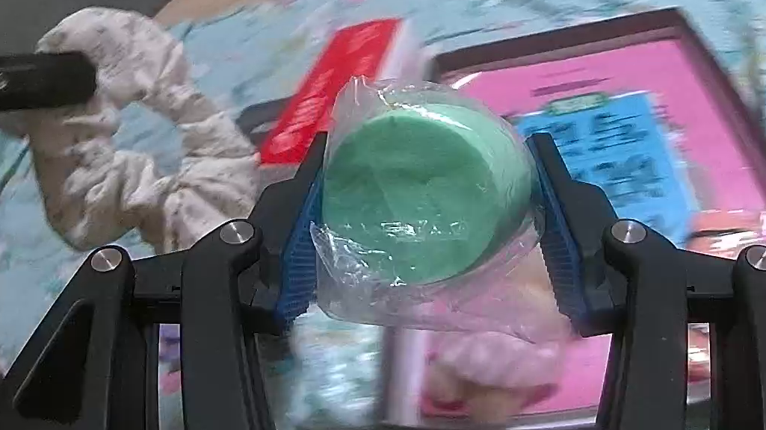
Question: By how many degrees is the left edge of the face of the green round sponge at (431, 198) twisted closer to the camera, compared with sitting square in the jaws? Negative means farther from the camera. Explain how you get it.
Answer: Normal (right, down, forward): (-0.33, 0.06, -0.94)
Line between the fingertips: (0.99, 0.03, -0.11)
Result: -13

